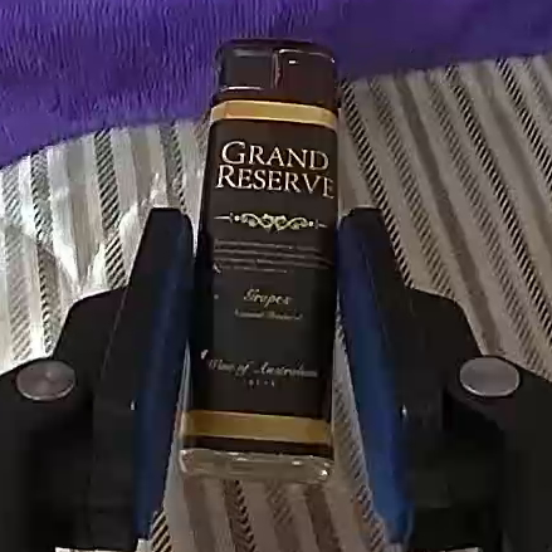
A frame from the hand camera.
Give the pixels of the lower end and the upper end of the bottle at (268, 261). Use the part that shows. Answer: (250, 480) and (284, 41)
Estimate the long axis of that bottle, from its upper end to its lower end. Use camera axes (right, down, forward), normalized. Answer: [-0.07, 0.94, -0.32]
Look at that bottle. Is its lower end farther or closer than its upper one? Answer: Closer
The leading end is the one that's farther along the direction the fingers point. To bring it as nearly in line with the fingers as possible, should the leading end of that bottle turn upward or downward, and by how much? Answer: Turn it 38° downward
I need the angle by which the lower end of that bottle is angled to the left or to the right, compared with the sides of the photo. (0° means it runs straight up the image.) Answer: 4° to the left
